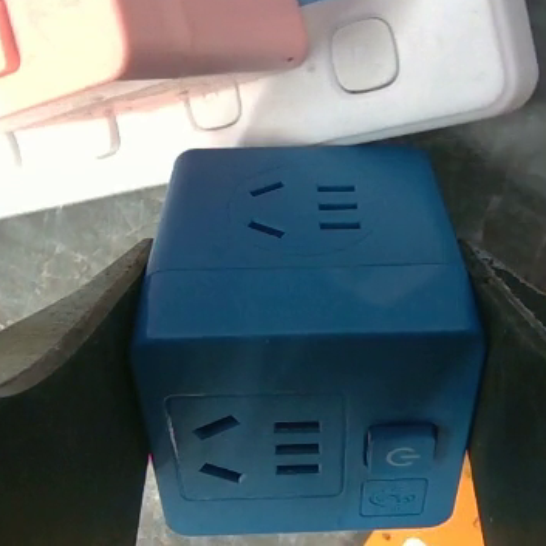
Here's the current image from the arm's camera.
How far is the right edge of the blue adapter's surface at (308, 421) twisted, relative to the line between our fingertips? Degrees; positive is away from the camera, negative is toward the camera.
2
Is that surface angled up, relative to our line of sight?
no
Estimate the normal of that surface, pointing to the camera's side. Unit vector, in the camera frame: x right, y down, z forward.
(-0.02, 0.64, -0.77)
